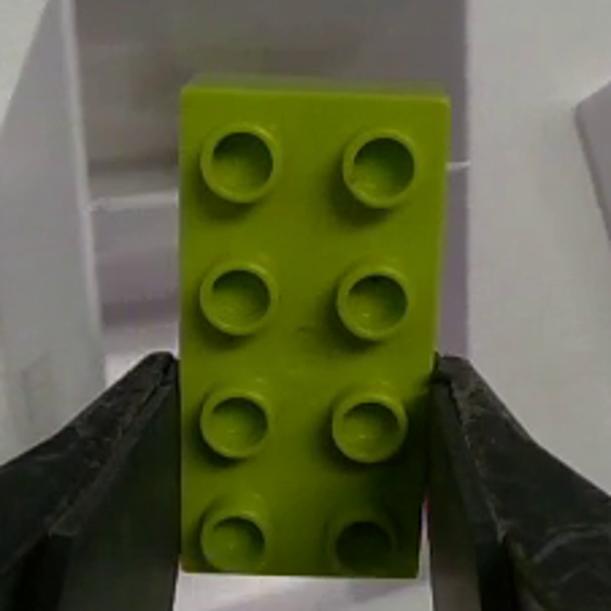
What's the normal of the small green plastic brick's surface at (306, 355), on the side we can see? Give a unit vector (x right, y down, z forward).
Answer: (-0.01, 0.20, -0.98)
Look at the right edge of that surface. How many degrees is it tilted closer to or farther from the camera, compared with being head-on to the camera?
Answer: 0 degrees
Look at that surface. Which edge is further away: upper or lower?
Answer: lower
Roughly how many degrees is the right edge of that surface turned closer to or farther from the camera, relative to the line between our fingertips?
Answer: 2 degrees farther
